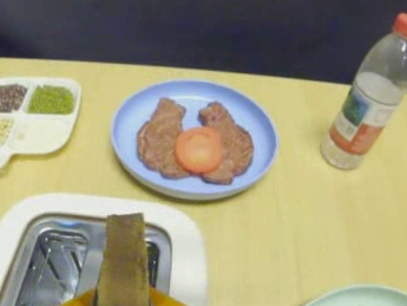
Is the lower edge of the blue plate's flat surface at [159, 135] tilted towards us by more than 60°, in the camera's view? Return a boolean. False
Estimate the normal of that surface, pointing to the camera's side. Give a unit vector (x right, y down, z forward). [0.14, -0.64, -0.75]
